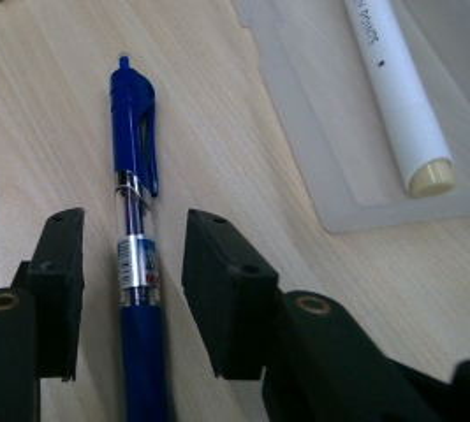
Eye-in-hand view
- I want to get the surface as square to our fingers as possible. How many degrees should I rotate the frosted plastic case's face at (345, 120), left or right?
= turn it right by 5 degrees
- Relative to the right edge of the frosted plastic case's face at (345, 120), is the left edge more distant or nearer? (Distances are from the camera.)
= nearer
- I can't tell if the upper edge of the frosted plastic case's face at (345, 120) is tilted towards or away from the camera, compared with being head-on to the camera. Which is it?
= away
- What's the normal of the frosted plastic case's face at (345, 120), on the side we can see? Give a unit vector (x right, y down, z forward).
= (0.25, -0.41, -0.88)
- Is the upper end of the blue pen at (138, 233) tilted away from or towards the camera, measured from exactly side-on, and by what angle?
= away by 26 degrees
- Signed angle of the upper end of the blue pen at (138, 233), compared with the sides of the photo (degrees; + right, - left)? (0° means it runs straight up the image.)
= -2
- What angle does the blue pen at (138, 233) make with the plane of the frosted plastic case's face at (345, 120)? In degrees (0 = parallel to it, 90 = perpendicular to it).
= 1 degree
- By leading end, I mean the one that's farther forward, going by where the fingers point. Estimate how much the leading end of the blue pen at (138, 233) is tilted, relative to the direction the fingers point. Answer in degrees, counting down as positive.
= -47
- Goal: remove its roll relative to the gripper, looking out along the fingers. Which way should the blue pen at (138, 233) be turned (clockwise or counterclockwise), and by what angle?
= 0 degrees
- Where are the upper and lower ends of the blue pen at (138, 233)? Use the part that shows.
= (130, 56) and (146, 421)
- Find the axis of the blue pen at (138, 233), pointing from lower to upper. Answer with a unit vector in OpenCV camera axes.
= (-0.14, -0.91, 0.40)
